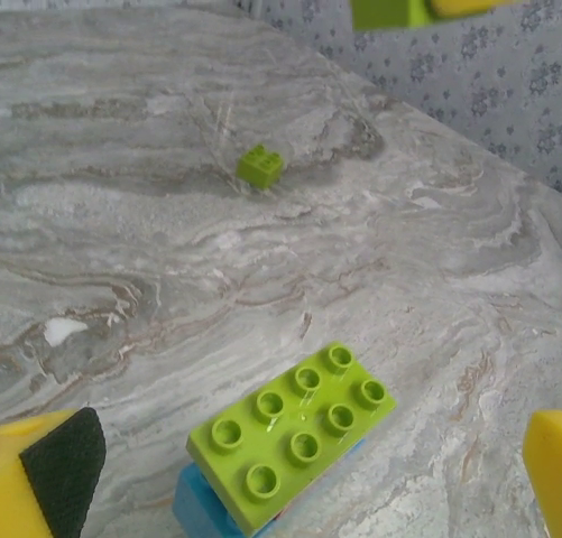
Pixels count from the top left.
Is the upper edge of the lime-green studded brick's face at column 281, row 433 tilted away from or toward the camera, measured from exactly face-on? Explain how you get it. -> Normal (right, down, forward): (0.26, -0.67, -0.69)
Result: away
